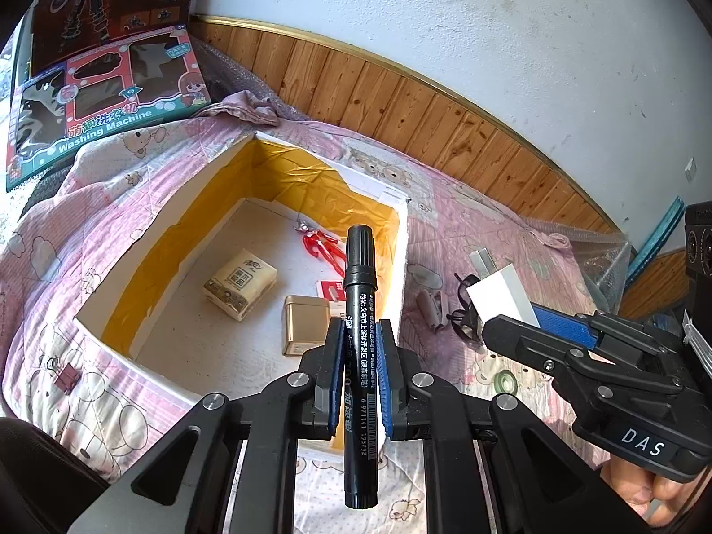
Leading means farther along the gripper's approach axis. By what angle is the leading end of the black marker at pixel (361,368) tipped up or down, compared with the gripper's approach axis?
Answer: Up by 44 deg.
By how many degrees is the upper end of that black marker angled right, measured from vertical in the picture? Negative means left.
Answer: 0
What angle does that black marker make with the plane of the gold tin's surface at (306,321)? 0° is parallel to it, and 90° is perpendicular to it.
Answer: 6 deg.
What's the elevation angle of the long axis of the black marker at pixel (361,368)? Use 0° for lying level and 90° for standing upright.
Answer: 11 deg.
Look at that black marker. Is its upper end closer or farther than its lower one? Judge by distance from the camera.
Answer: Farther.
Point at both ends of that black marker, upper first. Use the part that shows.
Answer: (362,224) and (360,509)
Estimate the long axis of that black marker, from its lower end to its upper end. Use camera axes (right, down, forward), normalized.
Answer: (0.02, -0.88, 0.47)
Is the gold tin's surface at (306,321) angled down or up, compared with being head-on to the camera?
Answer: Up.
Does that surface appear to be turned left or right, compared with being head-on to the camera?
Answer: Right.
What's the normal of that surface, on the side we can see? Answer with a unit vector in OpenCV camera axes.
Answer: (0.38, -0.52, -0.76)
